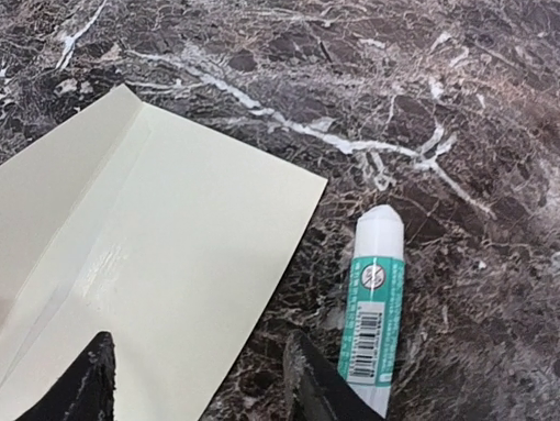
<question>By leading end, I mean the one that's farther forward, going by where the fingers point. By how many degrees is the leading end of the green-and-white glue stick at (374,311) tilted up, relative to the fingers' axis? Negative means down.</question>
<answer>39</answer>
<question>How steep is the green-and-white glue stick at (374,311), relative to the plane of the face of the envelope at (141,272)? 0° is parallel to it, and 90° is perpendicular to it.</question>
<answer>1 degree</answer>
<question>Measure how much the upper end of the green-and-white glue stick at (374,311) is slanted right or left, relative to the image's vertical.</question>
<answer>5 degrees right</answer>
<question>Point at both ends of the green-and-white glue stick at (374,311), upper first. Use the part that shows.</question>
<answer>(378,206) and (361,416)</answer>
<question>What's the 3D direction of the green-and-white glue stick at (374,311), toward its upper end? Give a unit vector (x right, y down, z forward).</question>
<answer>(0.09, -0.94, 0.32)</answer>
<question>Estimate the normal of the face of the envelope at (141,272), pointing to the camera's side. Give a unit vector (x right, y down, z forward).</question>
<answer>(0.03, -0.30, -0.95)</answer>
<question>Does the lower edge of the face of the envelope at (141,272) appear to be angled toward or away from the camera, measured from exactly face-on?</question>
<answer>Toward the camera</answer>
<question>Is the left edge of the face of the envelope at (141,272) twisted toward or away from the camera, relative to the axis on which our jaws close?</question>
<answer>Away from the camera</answer>
